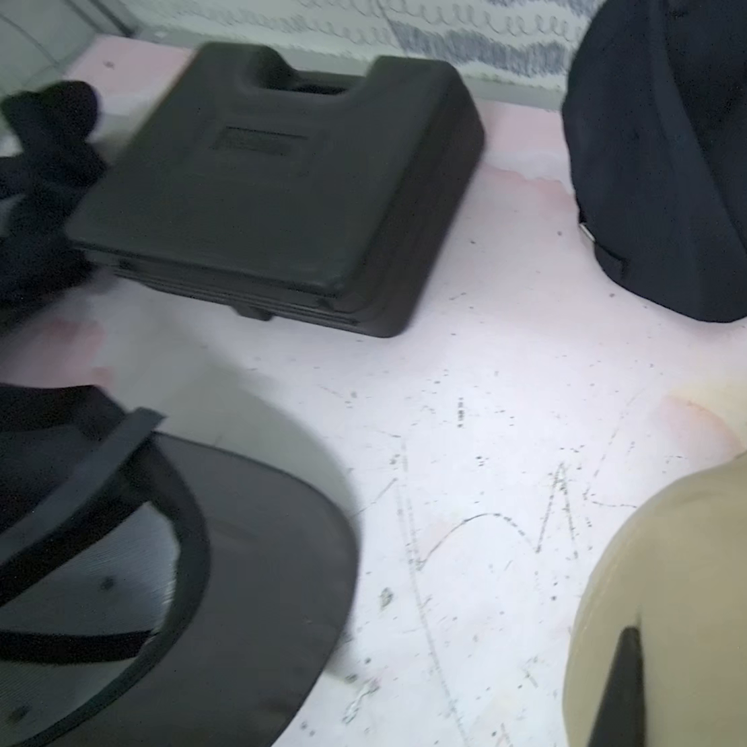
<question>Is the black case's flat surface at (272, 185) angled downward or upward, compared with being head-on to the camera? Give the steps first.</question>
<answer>Normal (right, down, forward): (-0.56, -0.37, -0.74)
Result: Up.</answer>
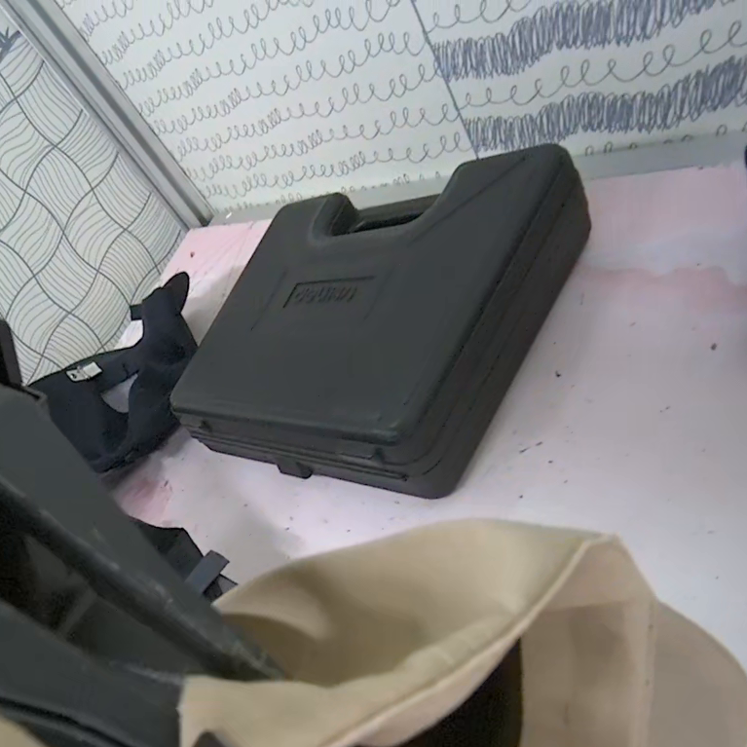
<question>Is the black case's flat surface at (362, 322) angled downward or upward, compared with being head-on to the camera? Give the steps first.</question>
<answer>Normal (right, down, forward): (-0.48, -0.61, -0.63)
Result: Up.</answer>
